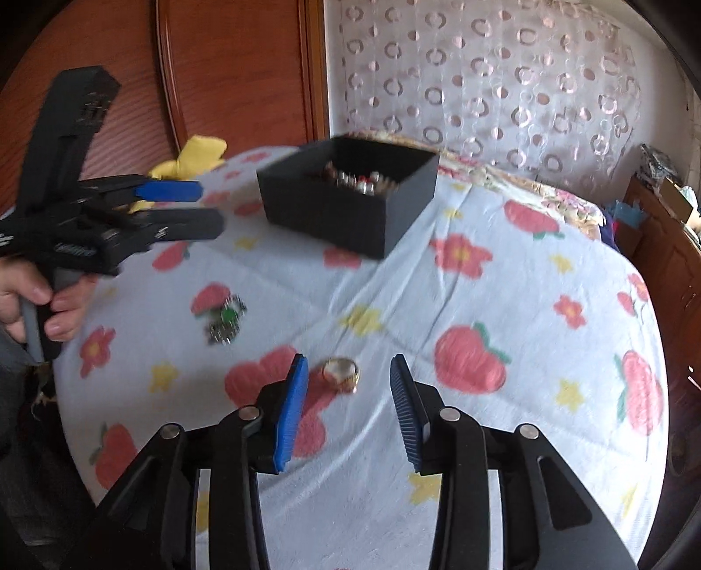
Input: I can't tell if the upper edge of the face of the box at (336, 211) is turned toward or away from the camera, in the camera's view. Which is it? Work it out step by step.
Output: Normal (right, down, forward): [-0.52, 0.63, -0.58]
Result: toward the camera
